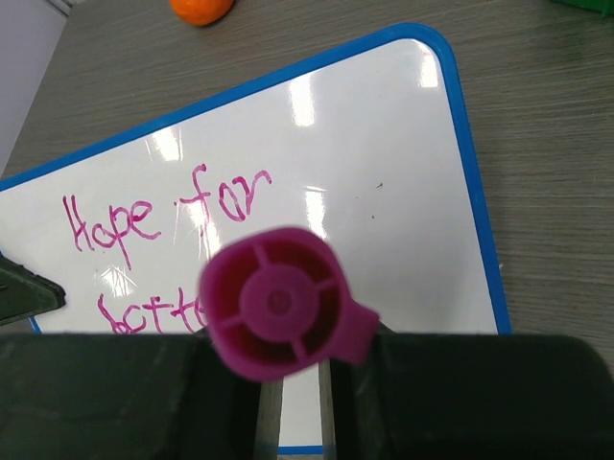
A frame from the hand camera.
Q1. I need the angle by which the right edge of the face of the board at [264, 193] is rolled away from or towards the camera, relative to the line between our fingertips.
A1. Towards by 15 degrees.

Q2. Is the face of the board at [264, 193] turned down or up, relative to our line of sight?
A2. Down.

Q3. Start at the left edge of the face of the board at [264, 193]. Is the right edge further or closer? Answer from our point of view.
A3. Closer.

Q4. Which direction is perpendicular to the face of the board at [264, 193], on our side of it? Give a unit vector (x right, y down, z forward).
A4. x=-0.27, y=0.26, z=-0.93

